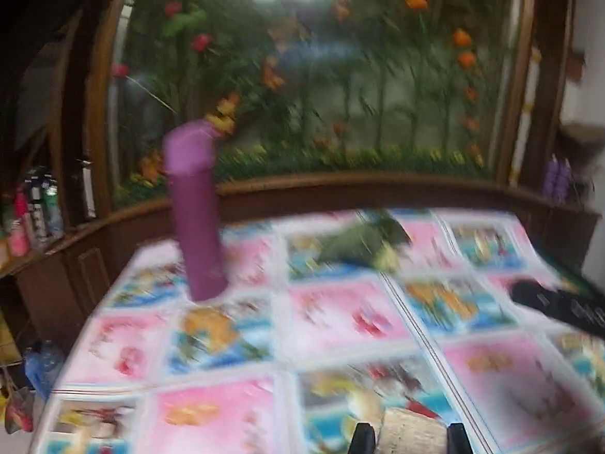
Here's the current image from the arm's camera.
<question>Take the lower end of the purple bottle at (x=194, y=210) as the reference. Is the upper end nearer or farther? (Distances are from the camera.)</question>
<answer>nearer</answer>
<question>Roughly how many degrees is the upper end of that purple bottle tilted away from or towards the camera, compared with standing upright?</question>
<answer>2° towards the camera</answer>
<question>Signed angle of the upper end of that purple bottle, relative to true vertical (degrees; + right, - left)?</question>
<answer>0</answer>
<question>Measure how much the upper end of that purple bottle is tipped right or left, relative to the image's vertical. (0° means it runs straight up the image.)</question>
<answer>7° left</answer>
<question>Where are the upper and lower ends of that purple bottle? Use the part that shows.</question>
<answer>(x=188, y=122) and (x=211, y=298)</answer>
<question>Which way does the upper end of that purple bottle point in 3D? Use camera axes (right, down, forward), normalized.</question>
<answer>x=-0.04, y=-0.94, z=-0.35</answer>
